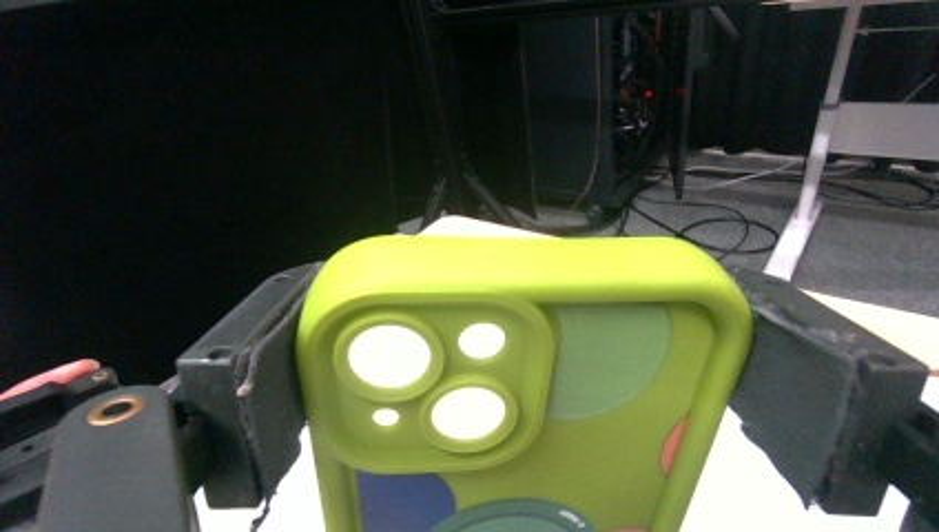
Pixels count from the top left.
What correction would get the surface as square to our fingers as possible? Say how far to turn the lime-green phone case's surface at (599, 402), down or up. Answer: Turn it 6° up.
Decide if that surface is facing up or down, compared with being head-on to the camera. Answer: Down.
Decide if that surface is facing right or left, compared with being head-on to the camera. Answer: Right.
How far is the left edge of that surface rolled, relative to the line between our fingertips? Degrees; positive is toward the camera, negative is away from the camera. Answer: 4
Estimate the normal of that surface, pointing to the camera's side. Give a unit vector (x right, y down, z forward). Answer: [0.08, 0.40, -0.91]
